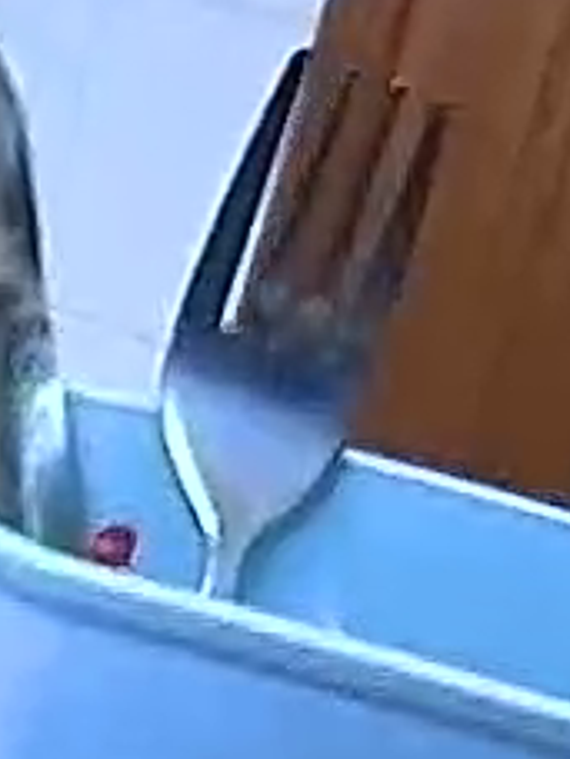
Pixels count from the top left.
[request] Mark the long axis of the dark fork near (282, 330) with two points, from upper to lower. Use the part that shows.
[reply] (357, 69) and (201, 591)
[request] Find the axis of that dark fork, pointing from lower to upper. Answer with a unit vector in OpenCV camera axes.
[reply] x=0.30, y=-0.92, z=-0.23
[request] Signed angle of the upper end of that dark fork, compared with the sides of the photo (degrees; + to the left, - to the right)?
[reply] -17
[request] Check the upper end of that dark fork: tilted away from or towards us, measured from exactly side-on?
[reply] towards
